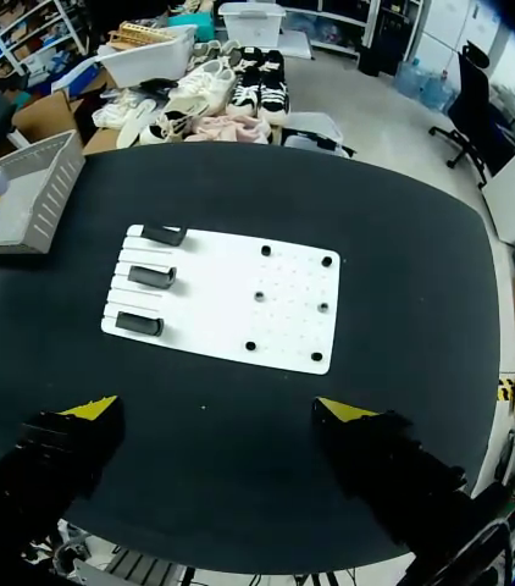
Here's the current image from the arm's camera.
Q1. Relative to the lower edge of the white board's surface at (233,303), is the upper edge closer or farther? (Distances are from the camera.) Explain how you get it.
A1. Normal (right, down, forward): (0.04, -0.25, -0.97)
Result: Farther

